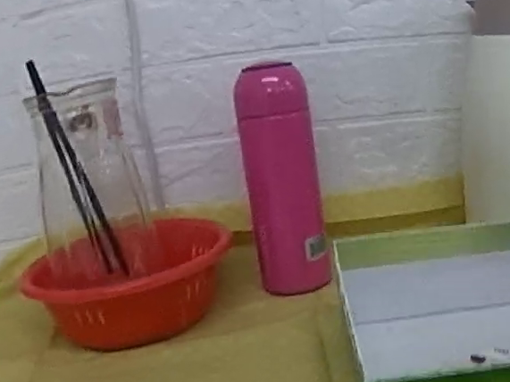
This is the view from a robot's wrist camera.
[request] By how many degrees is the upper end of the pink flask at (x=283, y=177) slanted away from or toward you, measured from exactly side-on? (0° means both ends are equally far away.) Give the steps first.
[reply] Ends: upper (x=268, y=61); lower (x=299, y=293)
Axis, lower to upper (right, down, forward): x=-0.14, y=-0.97, z=-0.18
Result: toward by 10 deg
